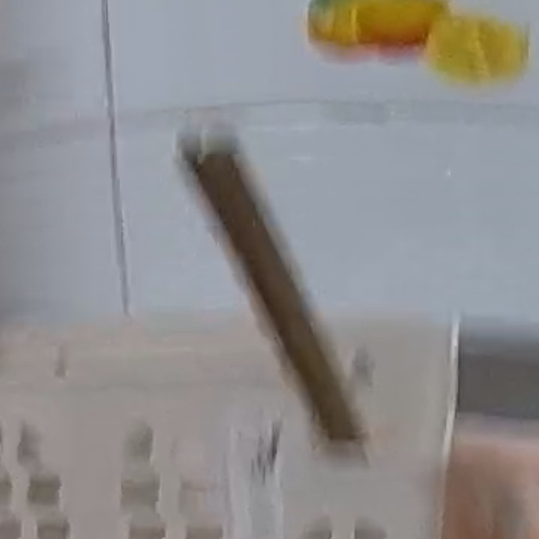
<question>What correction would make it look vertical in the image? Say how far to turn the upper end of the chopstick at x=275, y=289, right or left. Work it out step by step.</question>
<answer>Ends: upper x=196, y=132; lower x=351, y=451
Result: Turn it right by 26 degrees.</answer>
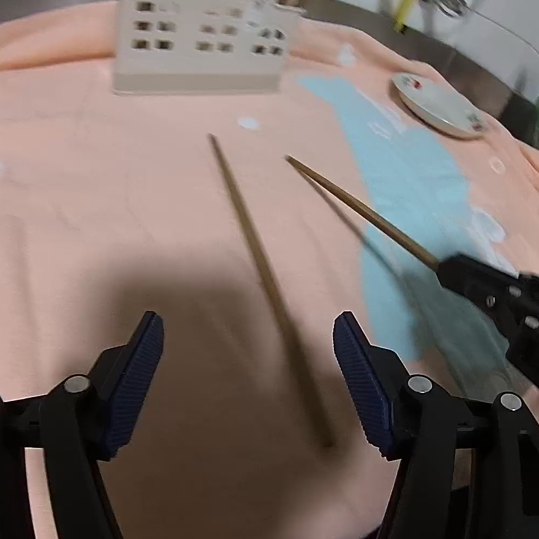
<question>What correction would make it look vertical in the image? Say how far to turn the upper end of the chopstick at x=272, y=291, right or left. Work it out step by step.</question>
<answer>Ends: upper x=212, y=134; lower x=330, y=447
Result: Turn it right by 21 degrees.</answer>
